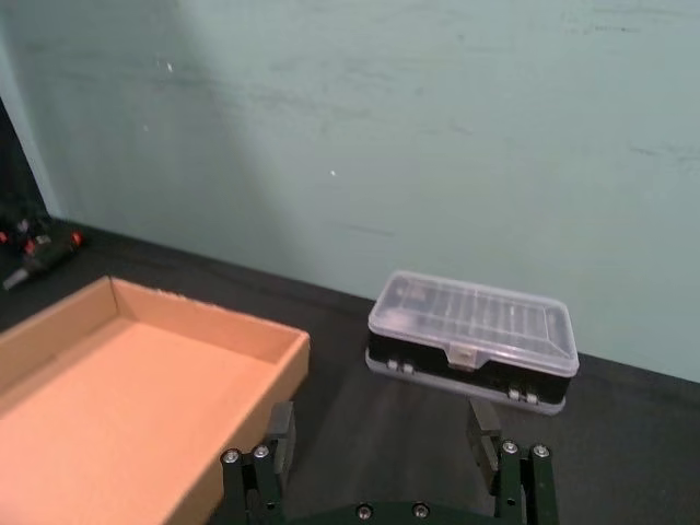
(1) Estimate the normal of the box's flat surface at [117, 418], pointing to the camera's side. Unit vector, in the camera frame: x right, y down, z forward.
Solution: x=0.06, y=-0.89, z=-0.46
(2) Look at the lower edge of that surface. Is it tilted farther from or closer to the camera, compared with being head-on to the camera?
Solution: Closer.
